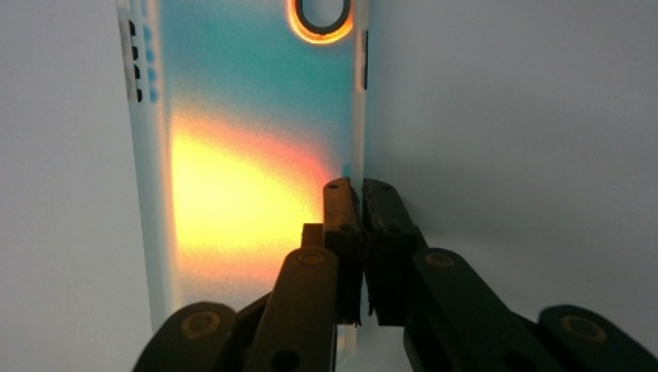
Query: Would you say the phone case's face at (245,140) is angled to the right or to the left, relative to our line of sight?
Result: left
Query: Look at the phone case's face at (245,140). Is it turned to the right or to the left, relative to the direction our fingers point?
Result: left
